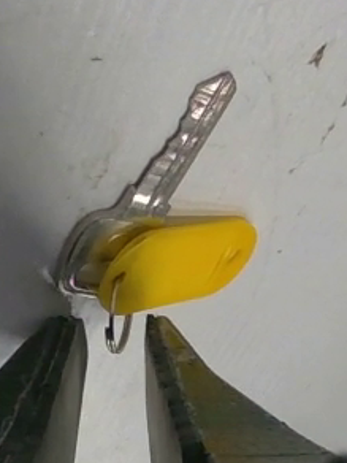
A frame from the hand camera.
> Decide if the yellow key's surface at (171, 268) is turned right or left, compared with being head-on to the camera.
right
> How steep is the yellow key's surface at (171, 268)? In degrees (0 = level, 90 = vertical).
3°
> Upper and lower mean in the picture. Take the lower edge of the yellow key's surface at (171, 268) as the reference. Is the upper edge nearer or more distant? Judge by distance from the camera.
nearer
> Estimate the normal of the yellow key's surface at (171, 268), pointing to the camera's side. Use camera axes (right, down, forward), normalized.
[0.61, 0.55, -0.57]
